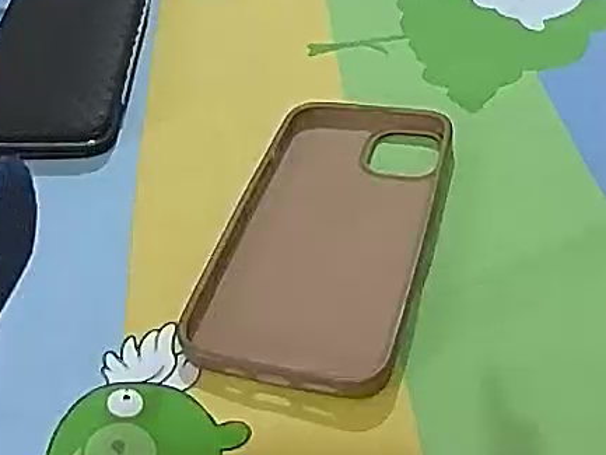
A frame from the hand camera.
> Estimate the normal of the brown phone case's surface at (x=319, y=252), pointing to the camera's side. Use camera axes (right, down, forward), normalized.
(-0.09, -0.72, -0.69)
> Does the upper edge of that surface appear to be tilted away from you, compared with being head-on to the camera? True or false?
True.
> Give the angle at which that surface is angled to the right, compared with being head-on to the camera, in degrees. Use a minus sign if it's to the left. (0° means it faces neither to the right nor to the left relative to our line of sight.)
-6
